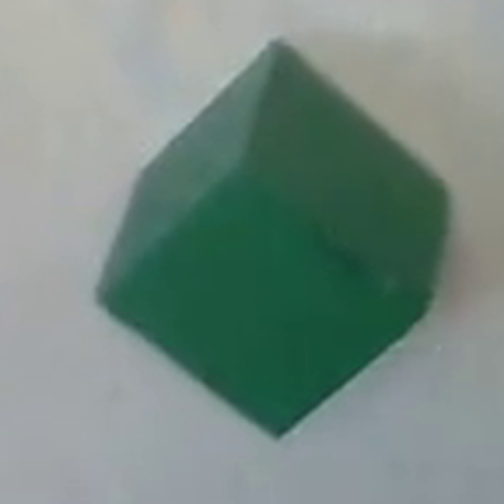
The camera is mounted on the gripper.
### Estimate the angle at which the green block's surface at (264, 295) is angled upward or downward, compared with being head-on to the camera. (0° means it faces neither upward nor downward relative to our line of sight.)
35° downward

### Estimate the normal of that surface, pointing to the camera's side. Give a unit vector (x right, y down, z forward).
(-0.15, 0.55, -0.82)

